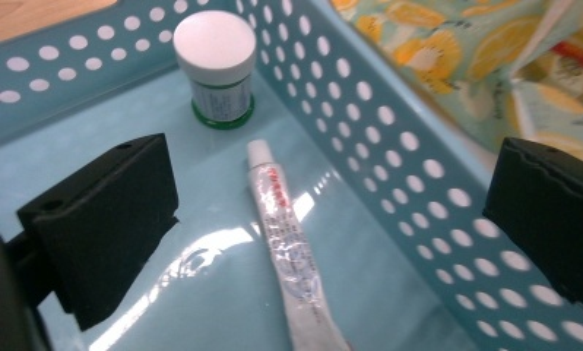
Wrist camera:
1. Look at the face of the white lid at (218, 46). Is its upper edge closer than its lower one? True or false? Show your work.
Normal (right, down, forward): [0.08, -0.39, -0.91]
Result: False
